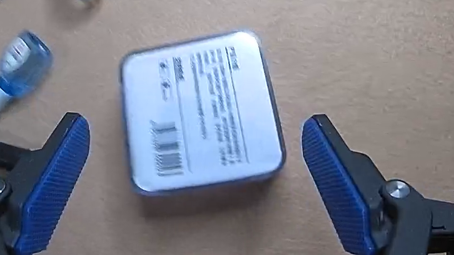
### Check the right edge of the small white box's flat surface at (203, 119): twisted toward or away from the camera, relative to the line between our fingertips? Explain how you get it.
Normal (right, down, forward): [-0.08, -0.13, -0.99]
Line between the fingertips: [1.00, -0.01, 0.10]
Result: Toward the camera

